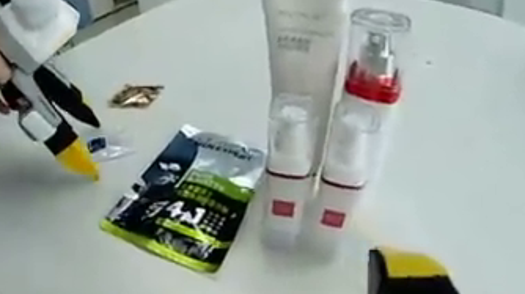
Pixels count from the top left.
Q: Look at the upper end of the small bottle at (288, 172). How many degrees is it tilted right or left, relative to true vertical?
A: 0°.
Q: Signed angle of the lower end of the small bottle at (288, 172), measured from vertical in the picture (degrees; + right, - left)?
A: -5
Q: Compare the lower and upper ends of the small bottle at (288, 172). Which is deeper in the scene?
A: Lower.
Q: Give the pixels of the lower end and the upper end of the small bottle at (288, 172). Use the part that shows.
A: (279, 249) and (293, 95)
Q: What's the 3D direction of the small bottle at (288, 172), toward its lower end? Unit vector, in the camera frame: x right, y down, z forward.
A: [-0.02, 0.84, 0.54]
